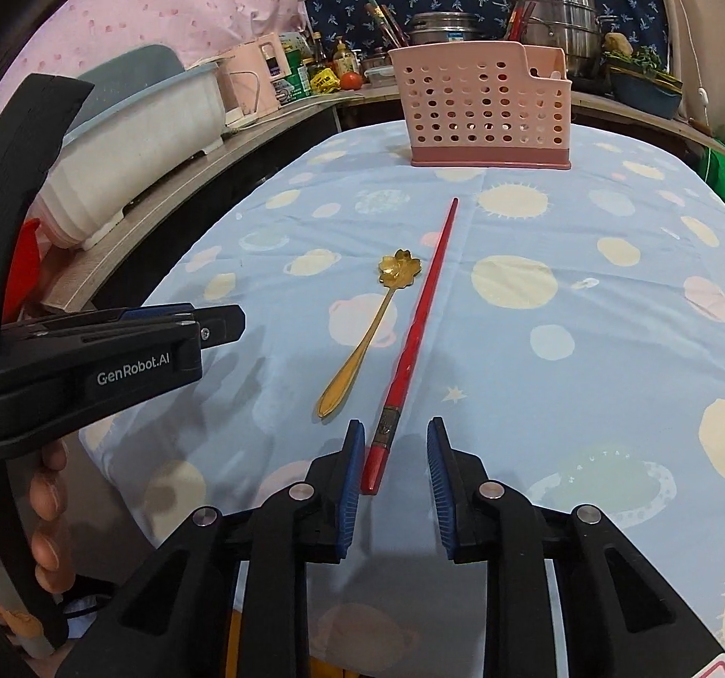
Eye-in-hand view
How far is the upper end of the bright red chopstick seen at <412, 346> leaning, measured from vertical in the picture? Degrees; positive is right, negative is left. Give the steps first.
Ends: upper <455, 197>; lower <366, 494>
Result: 17
